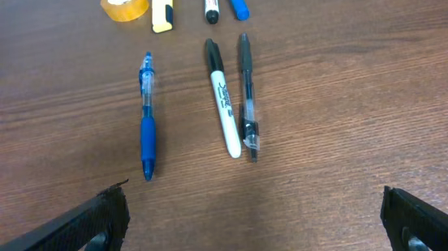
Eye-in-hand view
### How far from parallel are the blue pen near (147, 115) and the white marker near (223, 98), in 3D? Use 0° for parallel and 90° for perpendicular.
4 deg

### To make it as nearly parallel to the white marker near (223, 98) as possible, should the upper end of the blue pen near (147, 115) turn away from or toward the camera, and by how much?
Turn it 4 deg toward the camera

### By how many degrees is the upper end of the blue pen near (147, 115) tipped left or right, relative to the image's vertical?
1 deg left

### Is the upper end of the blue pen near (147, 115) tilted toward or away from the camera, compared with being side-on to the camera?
Away

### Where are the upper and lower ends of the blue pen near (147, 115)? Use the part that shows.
(146, 52) and (148, 180)

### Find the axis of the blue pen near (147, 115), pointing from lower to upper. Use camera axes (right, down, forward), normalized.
x=-0.19, y=-0.80, z=0.57

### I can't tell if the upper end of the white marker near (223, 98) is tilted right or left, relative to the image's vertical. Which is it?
Left

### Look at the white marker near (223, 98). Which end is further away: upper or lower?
Upper

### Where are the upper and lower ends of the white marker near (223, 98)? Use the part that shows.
(209, 38) and (236, 157)

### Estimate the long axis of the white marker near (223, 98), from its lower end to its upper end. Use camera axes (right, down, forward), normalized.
x=-0.18, y=-0.84, z=0.51

